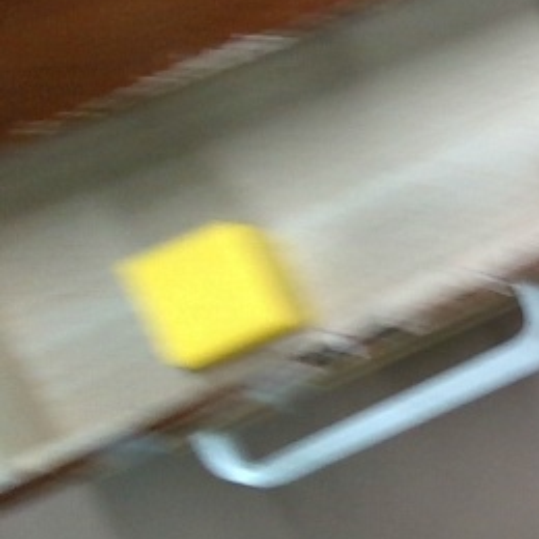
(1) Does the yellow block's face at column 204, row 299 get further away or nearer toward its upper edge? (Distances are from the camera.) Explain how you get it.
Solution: Normal (right, down, forward): x=-0.36, y=-0.19, z=-0.91
Result: Further away
